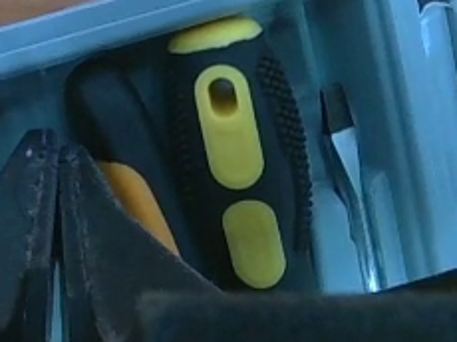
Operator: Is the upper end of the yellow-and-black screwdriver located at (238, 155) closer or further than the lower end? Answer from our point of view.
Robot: Closer
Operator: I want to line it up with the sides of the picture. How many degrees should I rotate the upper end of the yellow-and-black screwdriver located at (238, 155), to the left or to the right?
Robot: Turn it 11 deg to the right
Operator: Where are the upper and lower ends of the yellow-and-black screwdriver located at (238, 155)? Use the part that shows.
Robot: (212, 20) and (266, 296)
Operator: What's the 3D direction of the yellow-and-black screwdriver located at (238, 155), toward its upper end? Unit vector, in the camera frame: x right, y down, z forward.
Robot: [-0.17, -0.94, -0.29]
